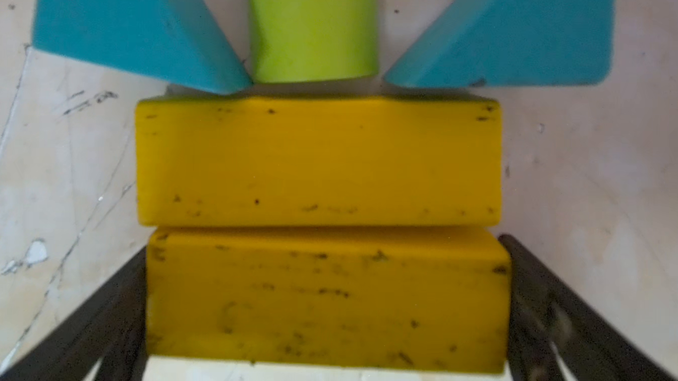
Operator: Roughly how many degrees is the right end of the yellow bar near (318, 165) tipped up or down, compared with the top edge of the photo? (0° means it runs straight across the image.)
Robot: 2° up.
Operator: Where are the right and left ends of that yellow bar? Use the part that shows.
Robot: (507, 159) and (130, 171)
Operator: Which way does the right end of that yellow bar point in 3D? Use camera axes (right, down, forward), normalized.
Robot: x=1.00, y=-0.04, z=0.05
